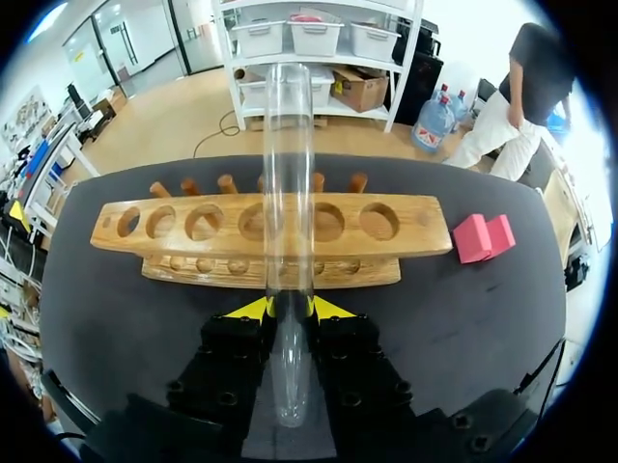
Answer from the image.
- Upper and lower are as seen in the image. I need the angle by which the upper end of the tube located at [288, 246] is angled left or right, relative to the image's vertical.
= 1 degree left.
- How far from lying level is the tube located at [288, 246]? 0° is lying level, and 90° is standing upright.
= 25 degrees.
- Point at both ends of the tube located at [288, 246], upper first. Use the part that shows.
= [288, 64] and [293, 426]
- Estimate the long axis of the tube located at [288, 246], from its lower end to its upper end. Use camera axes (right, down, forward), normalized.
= (-0.01, -1.00, -0.01)
